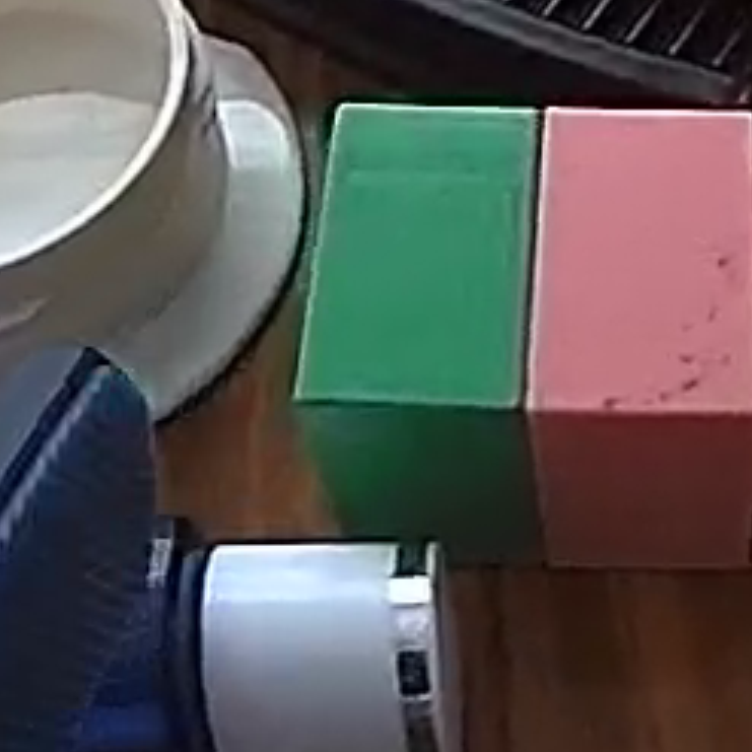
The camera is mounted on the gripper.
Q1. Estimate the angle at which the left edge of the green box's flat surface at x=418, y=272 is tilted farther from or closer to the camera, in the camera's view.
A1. Farther from the camera by 8°.

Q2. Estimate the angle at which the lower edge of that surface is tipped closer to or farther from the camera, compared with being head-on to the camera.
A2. Closer to the camera by 33°.

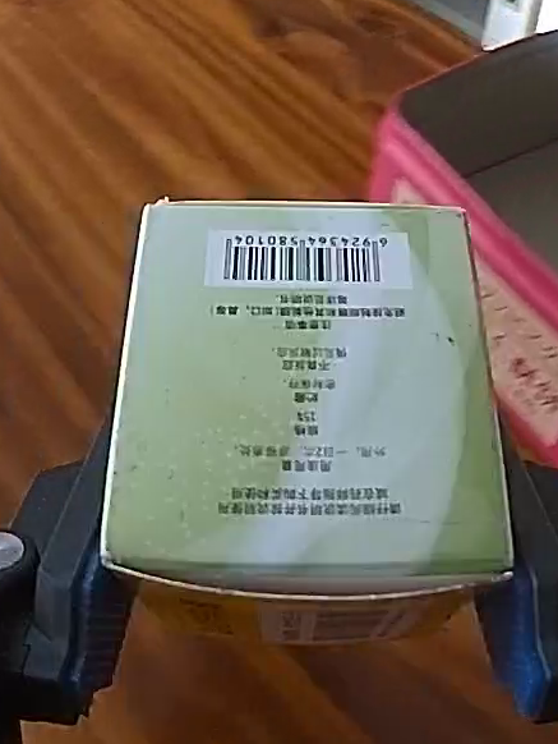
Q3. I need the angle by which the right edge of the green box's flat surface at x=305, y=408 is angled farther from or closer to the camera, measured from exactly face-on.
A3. Farther from the camera by 2°.

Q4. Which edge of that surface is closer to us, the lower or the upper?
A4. The lower edge.

